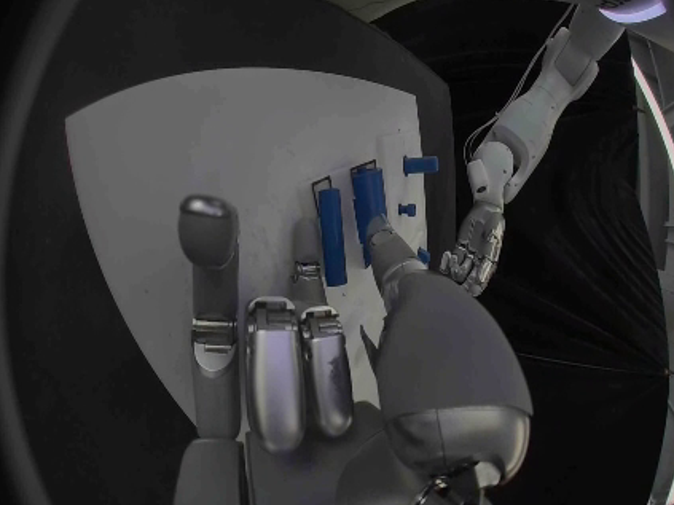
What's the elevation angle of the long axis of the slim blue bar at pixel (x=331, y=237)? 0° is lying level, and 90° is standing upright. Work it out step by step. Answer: Ends: upper (x=328, y=188); lower (x=336, y=286)
Axis, lower to upper (right, down, forward): [-0.10, -0.98, -0.19]
Up: [0.76, 0.03, -0.64]
Result: 1°.
